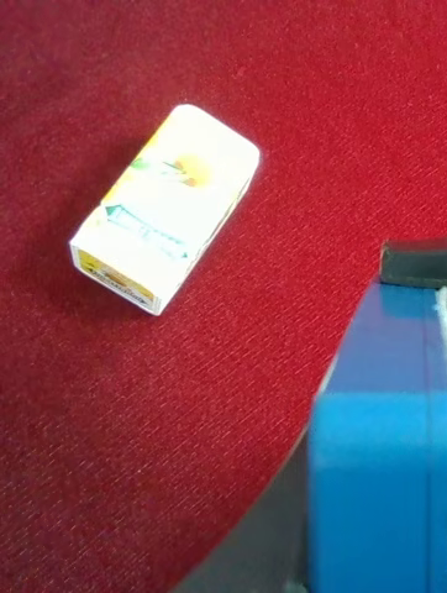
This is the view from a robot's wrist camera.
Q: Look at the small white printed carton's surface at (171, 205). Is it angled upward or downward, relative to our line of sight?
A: up
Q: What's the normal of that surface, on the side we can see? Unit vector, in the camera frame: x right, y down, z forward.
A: (0.14, -0.23, -0.96)
